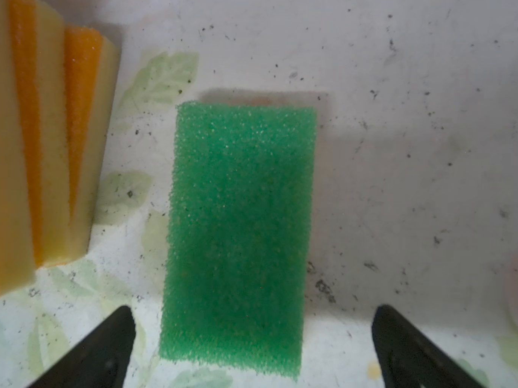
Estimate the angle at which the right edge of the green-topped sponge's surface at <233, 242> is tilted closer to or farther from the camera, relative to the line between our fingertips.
closer by 6°

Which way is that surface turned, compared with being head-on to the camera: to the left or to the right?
left

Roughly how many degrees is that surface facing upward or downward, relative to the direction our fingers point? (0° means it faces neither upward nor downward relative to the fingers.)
up by 30°

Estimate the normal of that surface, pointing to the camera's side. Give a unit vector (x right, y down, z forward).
[-0.08, 0.02, -1.00]

